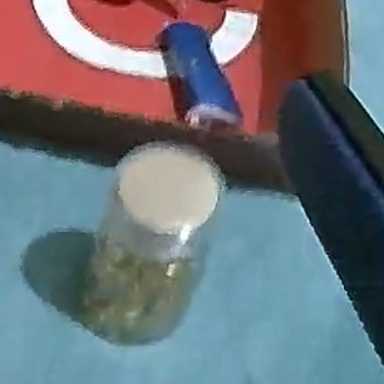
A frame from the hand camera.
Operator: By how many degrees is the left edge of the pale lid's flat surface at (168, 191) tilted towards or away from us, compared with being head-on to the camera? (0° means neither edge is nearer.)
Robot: 11 degrees towards us
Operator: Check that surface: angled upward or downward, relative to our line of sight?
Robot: Upward
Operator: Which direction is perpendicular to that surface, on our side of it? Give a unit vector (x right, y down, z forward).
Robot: (0.17, -0.60, -0.78)
